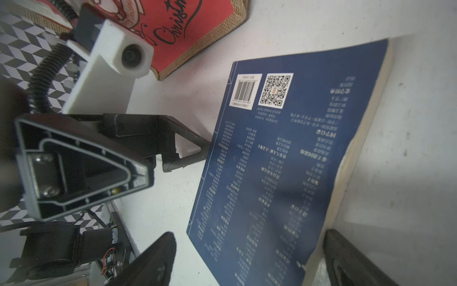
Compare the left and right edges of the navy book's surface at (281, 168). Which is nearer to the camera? The right edge.
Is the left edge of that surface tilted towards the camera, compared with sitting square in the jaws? No.
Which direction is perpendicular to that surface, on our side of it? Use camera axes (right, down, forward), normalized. [-0.71, -0.16, -0.68]
